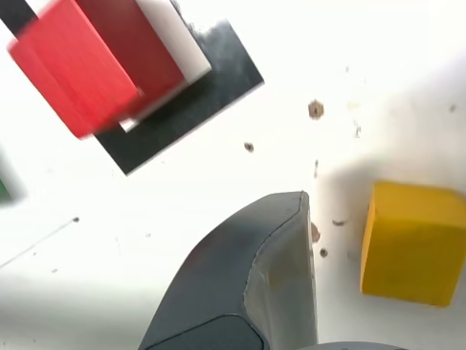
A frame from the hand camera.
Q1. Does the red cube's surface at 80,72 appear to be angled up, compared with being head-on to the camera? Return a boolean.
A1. False

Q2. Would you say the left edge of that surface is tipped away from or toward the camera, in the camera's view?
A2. Away from the camera

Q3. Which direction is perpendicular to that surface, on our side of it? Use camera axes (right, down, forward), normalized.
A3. (-0.32, 0.34, -0.88)

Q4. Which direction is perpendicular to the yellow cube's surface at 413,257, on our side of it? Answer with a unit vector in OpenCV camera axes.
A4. (-0.35, 0.32, -0.88)

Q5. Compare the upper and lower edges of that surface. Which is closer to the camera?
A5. The upper edge

